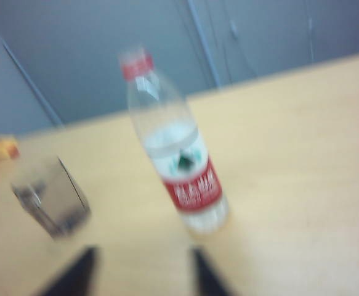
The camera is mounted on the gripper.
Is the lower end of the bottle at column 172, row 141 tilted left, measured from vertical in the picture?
Nope.
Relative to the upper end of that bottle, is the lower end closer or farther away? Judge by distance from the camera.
Farther away.
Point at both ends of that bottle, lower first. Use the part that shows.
column 214, row 230 and column 130, row 50
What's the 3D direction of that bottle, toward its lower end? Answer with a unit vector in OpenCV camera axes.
x=0.39, y=0.84, z=0.38
